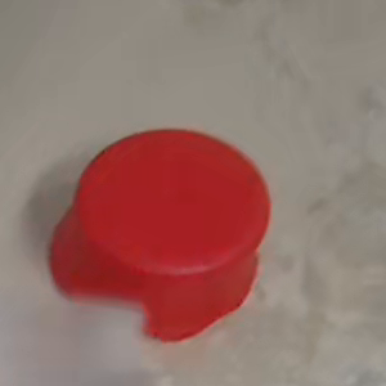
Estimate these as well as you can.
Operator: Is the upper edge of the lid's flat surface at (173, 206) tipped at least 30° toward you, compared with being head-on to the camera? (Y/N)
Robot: N
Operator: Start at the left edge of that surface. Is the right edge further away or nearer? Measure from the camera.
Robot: Further away
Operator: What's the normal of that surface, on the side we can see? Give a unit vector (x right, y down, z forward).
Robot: [0.17, -0.66, -0.73]
